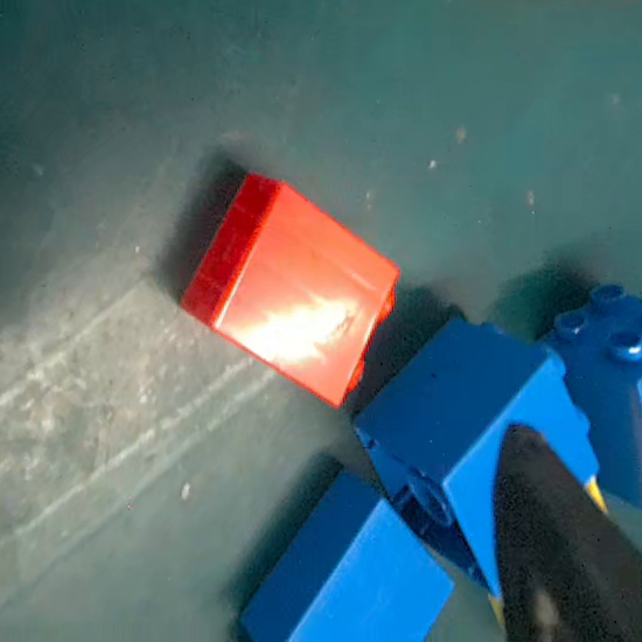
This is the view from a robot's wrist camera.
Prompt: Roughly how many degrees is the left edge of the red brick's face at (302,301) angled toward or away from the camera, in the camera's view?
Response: toward by 32 degrees

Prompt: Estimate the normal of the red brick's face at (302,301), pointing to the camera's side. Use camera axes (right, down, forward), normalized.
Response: [0.53, 0.26, -0.81]

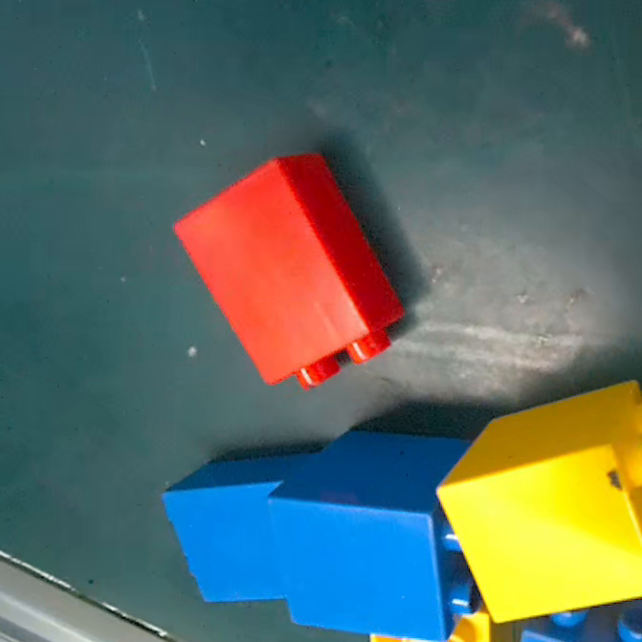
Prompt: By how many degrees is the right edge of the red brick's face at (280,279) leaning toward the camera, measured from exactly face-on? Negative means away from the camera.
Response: 37

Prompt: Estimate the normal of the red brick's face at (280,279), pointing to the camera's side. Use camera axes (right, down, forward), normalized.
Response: [-0.55, 0.25, -0.80]

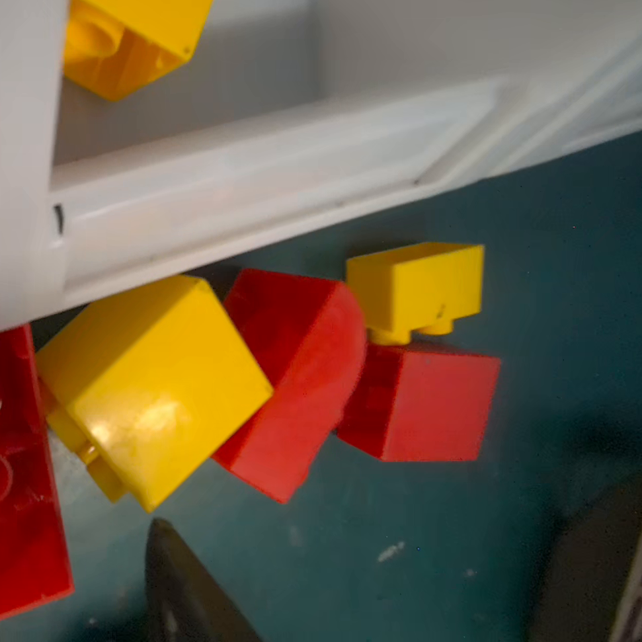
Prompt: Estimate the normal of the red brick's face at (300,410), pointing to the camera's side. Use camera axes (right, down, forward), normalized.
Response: [0.72, 0.18, -0.67]

